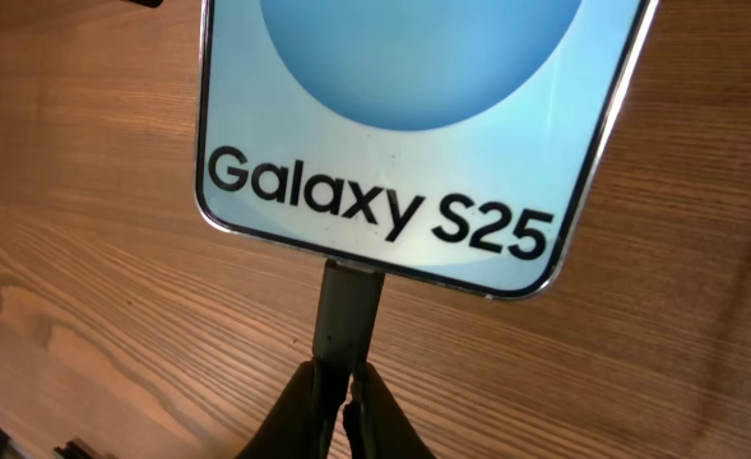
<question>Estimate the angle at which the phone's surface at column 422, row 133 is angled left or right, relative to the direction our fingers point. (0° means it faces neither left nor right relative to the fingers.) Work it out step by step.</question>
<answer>Normal (right, down, forward): (-0.16, 0.21, -0.96)
Fingers: (-0.07, -0.42, 0.91)
Result: Left by 14°.</answer>
